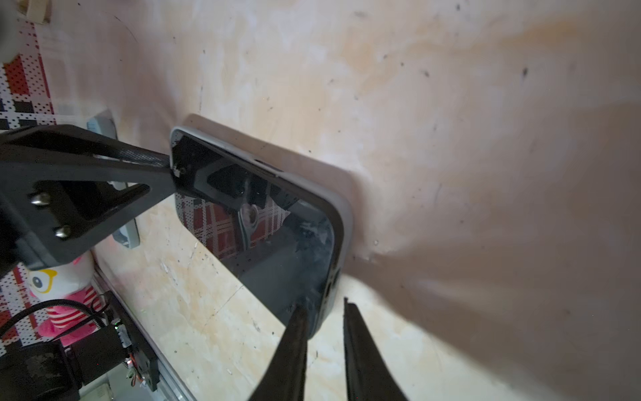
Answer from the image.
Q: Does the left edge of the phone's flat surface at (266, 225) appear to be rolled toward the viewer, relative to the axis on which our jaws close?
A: no
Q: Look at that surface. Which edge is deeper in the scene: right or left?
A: the left edge
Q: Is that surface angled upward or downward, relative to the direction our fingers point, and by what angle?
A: 13° upward
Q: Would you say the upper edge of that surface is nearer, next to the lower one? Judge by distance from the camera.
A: yes
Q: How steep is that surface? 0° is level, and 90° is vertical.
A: 1°
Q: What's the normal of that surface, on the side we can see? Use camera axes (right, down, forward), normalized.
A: [-0.57, 0.21, -0.79]
